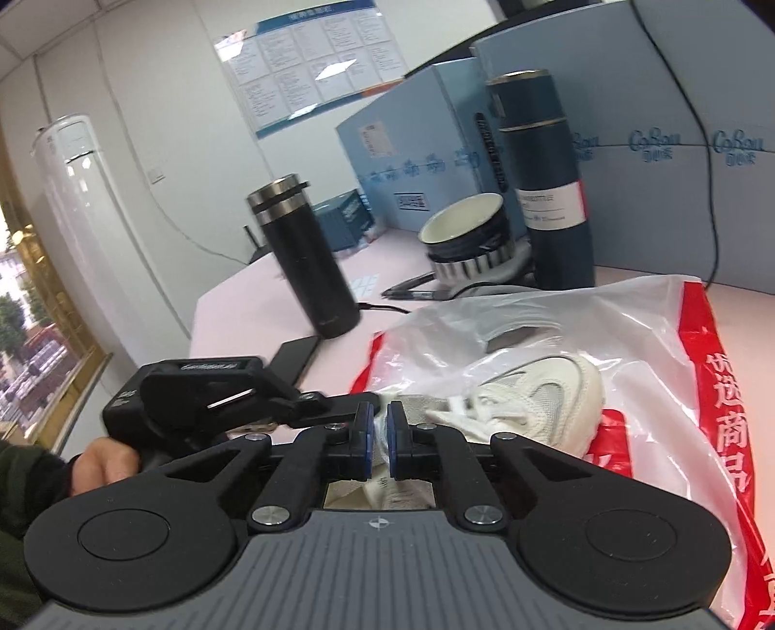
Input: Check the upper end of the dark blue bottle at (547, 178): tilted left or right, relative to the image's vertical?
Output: left
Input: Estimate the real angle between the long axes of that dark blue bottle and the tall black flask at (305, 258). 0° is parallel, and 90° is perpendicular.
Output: 4 deg
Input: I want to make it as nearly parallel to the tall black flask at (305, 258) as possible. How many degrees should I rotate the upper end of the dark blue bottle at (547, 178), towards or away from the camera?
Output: turn it away from the camera by 3 deg
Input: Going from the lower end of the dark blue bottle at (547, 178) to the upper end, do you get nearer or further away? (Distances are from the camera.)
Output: nearer
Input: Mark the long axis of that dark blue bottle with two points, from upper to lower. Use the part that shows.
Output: (517, 71) and (565, 289)
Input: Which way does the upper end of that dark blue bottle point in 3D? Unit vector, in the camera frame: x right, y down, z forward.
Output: [-0.33, -0.82, -0.46]
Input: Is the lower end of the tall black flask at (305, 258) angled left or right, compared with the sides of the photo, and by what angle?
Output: right by 26 deg
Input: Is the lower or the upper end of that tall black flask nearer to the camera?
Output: the upper end
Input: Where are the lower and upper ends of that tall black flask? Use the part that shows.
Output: (342, 334) and (269, 183)
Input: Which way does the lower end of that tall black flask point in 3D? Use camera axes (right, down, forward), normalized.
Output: [0.36, 0.84, 0.40]
